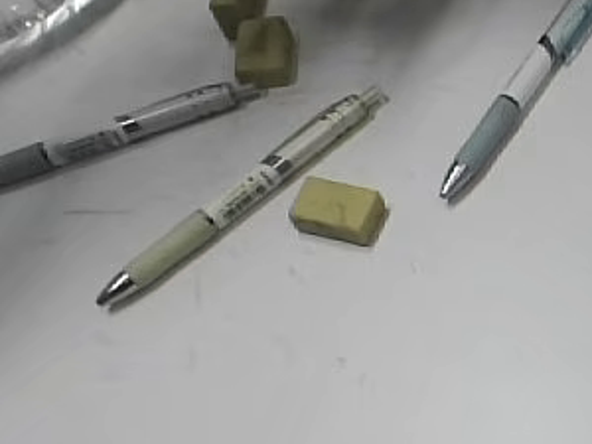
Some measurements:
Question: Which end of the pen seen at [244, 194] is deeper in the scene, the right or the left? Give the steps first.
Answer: Ends: right [379, 88]; left [101, 306]
Axis, left to right (right, down, forward): x=0.74, y=-0.64, z=0.20
Result: The right end

